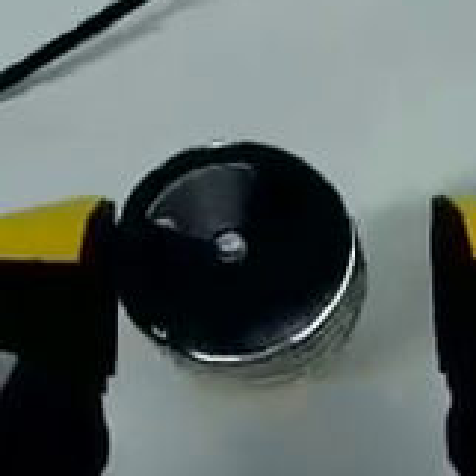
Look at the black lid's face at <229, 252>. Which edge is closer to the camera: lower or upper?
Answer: Lower
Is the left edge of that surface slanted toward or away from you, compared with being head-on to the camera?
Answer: Away
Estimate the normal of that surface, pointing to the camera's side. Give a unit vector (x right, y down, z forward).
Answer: [-0.13, -0.23, -0.97]
